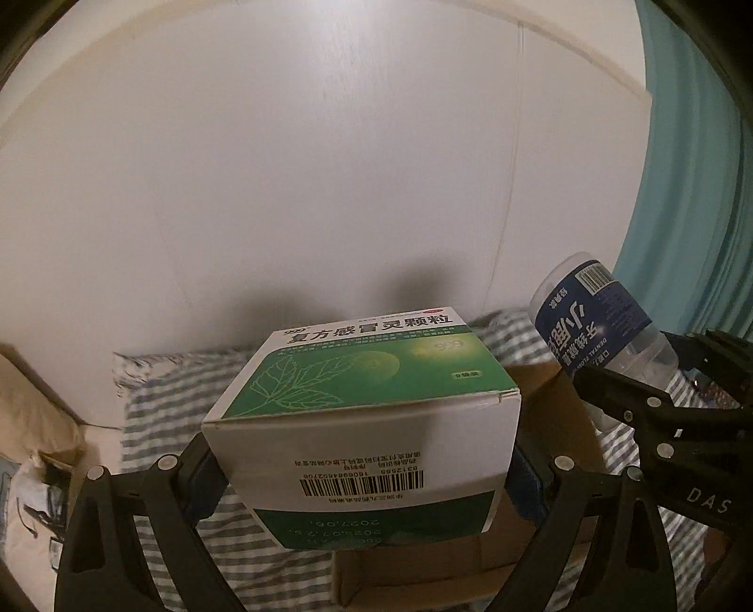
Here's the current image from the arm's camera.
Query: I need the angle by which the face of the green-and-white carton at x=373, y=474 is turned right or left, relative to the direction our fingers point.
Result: Left by 2°
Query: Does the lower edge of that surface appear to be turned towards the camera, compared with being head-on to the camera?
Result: No
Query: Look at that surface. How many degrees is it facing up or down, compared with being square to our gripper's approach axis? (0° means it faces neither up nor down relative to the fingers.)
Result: Down by 2°
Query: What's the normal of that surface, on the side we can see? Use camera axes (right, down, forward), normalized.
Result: (0.01, 0.25, -0.97)
